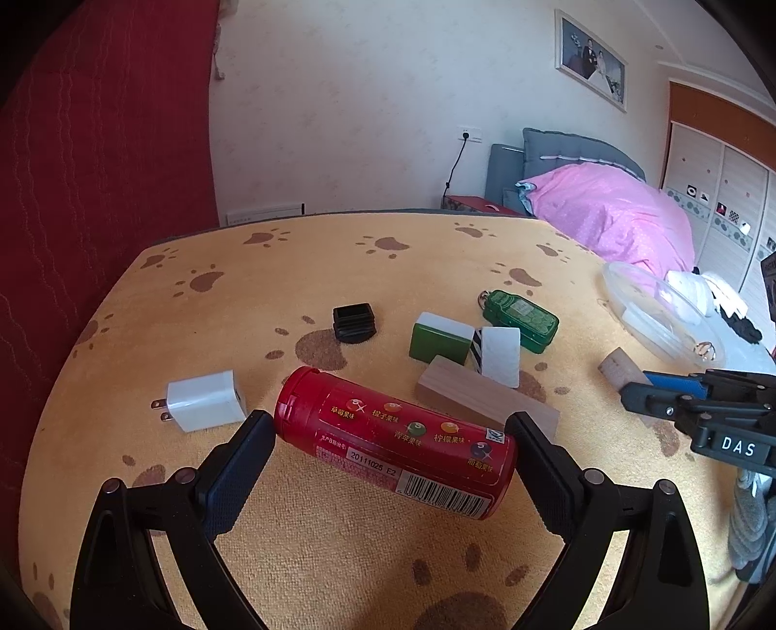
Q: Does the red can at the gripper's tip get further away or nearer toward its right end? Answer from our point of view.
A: nearer
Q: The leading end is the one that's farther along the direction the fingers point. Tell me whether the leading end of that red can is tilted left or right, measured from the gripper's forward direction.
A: left
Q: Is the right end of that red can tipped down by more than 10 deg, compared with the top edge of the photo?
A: yep
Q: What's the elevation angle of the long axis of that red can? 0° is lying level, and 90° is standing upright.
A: 0 deg
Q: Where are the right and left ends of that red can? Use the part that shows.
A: (x=508, y=487) and (x=281, y=390)
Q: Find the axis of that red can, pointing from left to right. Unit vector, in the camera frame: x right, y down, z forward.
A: [0.90, 0.30, -0.31]
